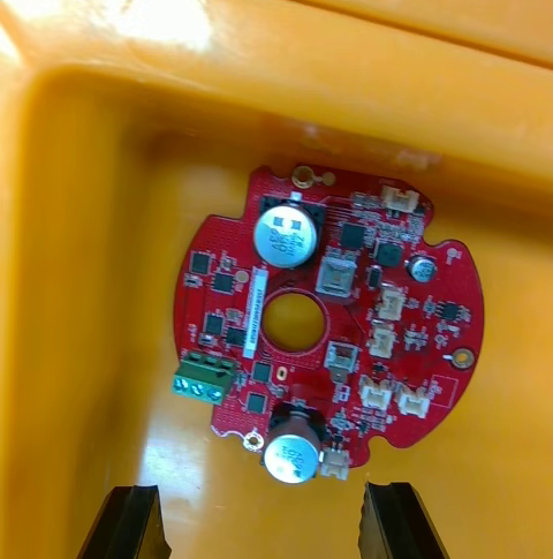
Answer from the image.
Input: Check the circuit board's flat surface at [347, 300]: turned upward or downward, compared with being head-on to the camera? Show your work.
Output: Normal (right, down, forward): (-0.12, 0.20, -0.97)
Result: Down.
